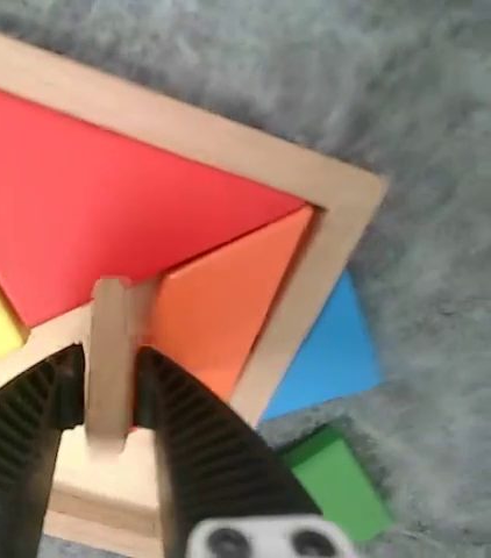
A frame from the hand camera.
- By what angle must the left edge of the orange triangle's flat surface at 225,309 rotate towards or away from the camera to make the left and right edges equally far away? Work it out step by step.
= Normal (right, down, forward): x=0.18, y=0.38, z=-0.91
Result: turn it away from the camera by 9 deg
